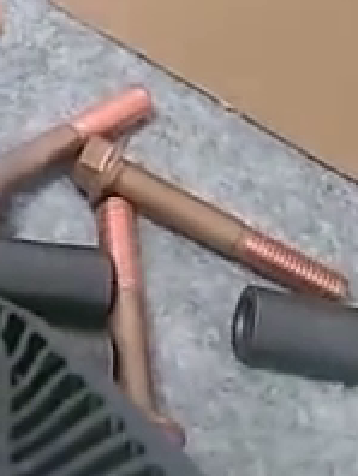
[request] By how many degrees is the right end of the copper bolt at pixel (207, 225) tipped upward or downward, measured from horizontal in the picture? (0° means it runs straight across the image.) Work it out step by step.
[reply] Ends: right (346, 297); left (78, 157)
Result: downward by 28 degrees
